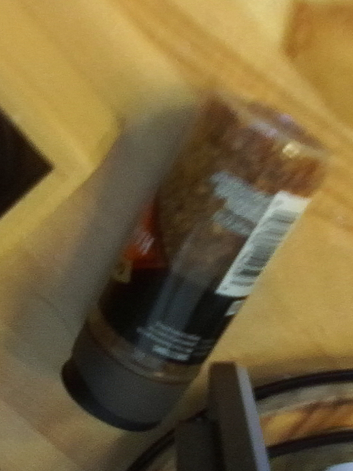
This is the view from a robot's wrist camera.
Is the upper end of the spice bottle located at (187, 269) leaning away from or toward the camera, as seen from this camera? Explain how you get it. Ends: upper (284, 113); lower (95, 416)
Axis, lower to upper (right, down, forward): [0.49, -0.81, -0.32]
Result: Toward
